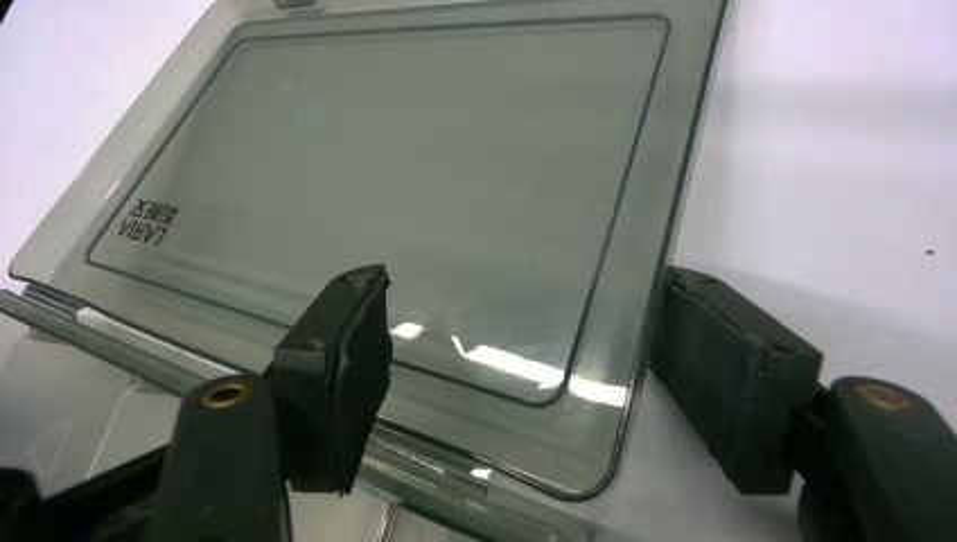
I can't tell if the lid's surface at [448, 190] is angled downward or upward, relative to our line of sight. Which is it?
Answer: up
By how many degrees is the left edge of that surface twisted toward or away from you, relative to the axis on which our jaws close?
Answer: 21 degrees away
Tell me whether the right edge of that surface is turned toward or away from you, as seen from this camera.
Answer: toward
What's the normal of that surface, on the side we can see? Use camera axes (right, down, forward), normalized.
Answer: [-0.35, -0.35, -0.87]
